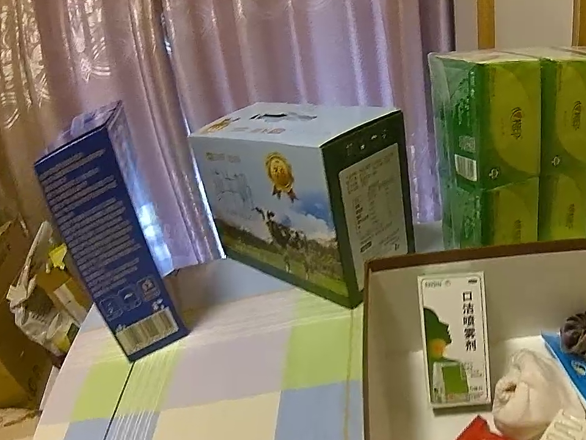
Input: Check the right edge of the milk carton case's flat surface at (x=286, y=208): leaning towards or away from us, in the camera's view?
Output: Towards us.
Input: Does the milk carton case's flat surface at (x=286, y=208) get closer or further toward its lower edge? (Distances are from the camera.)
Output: Further.
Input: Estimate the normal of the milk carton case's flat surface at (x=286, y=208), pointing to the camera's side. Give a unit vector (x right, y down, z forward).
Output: [-0.73, 0.45, -0.52]
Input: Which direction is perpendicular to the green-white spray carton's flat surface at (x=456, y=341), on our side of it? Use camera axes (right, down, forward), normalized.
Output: [-0.31, -0.09, -0.95]
